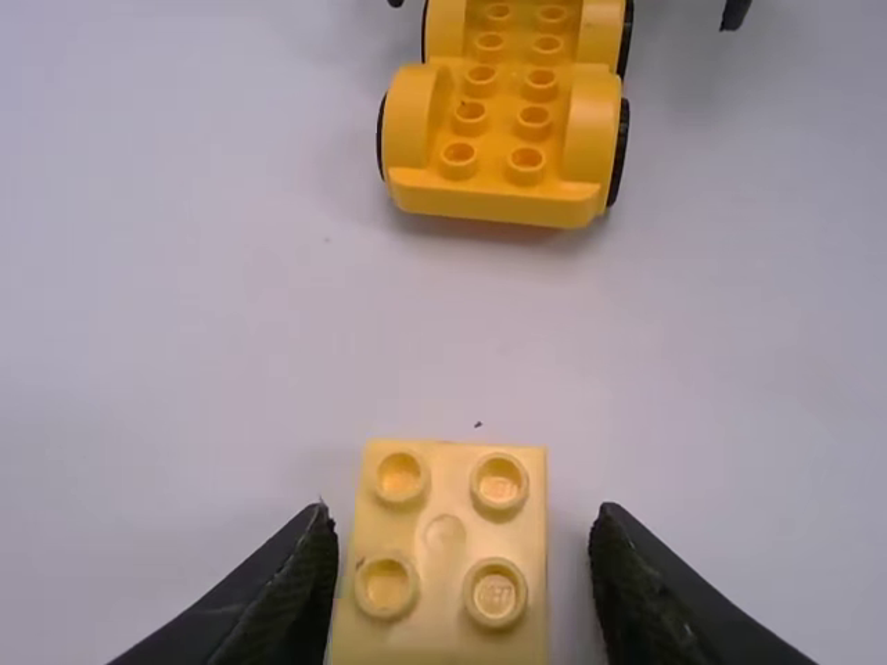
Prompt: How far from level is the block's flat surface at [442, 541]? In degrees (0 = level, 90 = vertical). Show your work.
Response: Normal (right, down, forward): x=-0.08, y=-0.50, z=-0.86
Up: x=-0.07, y=-0.53, z=-0.84
Result: 2 deg

